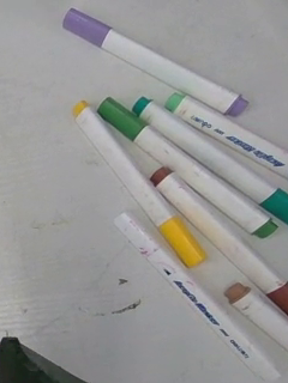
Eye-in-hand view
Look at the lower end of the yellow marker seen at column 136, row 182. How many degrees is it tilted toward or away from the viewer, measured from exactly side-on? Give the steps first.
Ends: lower column 199, row 263; upper column 75, row 105
Axis, upper to lower (right, down, forward): [0.58, 0.80, -0.15]
Result: toward the viewer by 10 degrees

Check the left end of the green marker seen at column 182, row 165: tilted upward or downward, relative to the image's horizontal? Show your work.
Ends: left column 101, row 103; right column 271, row 233
Result: upward

